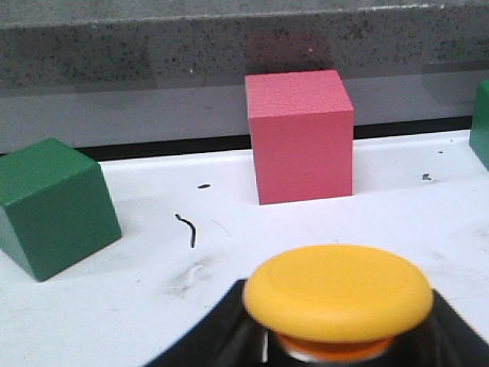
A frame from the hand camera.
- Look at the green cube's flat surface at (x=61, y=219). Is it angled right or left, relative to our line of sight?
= right
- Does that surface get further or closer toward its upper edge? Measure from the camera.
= closer
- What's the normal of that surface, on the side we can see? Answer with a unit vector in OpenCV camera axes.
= [0.66, 0.33, -0.68]
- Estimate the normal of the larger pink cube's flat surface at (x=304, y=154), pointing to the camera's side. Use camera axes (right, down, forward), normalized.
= [0.03, 0.56, -0.83]
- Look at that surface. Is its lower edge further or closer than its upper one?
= further
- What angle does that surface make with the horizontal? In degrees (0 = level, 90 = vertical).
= 89 degrees
